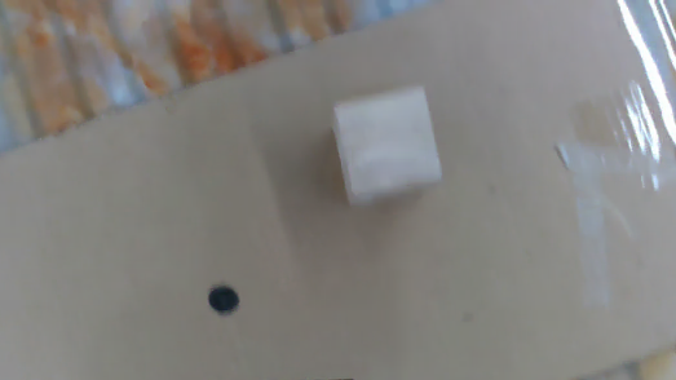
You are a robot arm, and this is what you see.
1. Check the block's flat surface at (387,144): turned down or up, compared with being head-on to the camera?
up
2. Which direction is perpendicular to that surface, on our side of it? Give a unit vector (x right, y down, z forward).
[0.01, -0.15, -0.99]
